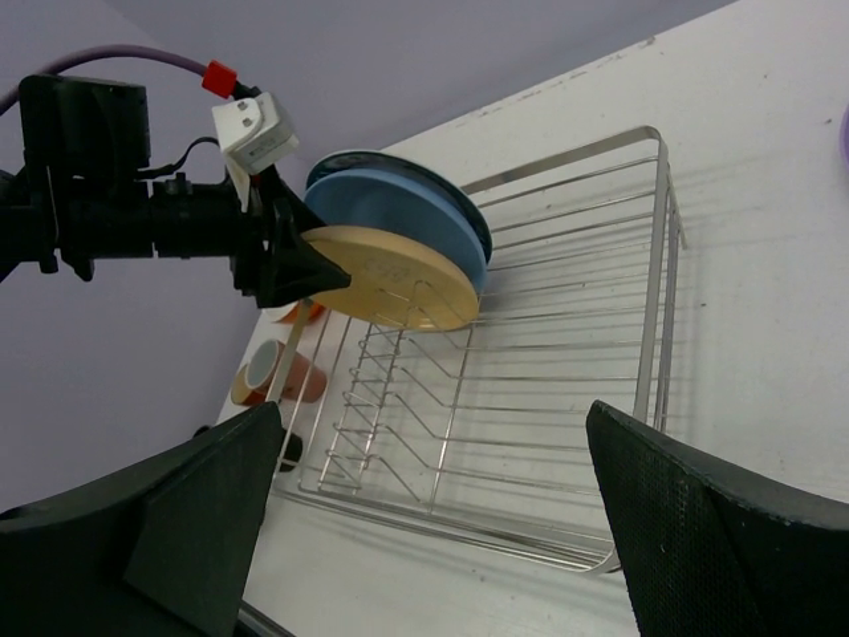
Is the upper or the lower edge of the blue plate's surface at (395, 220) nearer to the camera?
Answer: The upper edge
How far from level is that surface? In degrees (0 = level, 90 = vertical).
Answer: 71 degrees
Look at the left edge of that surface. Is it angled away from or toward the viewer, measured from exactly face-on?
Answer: Away from the viewer
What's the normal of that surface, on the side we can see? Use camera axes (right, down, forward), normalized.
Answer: [-0.38, 0.70, -0.60]
